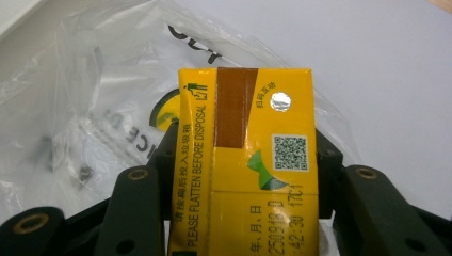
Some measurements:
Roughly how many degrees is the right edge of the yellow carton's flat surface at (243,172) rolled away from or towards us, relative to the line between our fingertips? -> towards by 3°
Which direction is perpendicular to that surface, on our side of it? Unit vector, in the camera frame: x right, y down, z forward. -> x=-0.04, y=-0.22, z=-0.97
